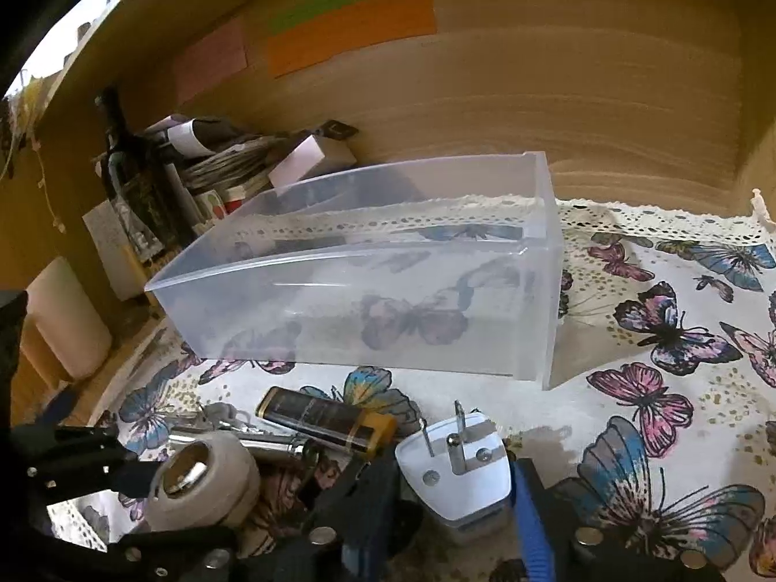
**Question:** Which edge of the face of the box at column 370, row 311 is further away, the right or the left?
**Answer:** The left edge

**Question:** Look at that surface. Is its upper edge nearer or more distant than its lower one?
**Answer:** Nearer

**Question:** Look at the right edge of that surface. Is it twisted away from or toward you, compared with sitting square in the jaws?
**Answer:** Toward

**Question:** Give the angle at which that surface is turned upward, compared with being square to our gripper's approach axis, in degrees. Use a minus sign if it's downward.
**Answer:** -37

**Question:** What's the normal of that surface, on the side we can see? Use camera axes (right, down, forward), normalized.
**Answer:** x=-0.31, y=0.60, z=-0.74

